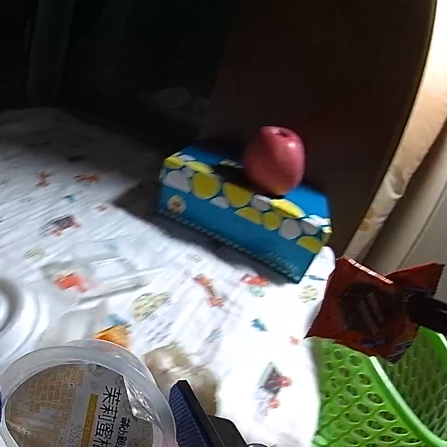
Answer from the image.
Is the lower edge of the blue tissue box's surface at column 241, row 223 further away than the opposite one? yes
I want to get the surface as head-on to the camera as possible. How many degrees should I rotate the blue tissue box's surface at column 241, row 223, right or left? turn it right by 16 deg
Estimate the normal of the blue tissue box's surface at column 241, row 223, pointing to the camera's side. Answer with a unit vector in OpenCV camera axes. (-0.29, 0.47, -0.83)
